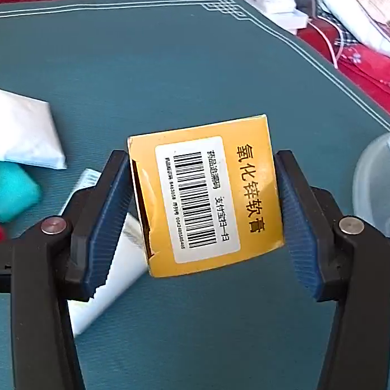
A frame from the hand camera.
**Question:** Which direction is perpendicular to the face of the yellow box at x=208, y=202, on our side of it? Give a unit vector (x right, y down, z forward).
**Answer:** x=0.07, y=0.01, z=-1.00

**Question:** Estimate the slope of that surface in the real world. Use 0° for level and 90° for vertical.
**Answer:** 38 deg

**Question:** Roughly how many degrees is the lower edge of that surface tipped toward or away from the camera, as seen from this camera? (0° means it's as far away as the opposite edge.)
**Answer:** 2 deg away from the camera

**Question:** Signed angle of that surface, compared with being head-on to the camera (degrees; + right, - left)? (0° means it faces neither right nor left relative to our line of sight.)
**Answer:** 6

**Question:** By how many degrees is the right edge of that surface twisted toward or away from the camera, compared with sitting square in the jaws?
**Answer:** 3 deg away from the camera

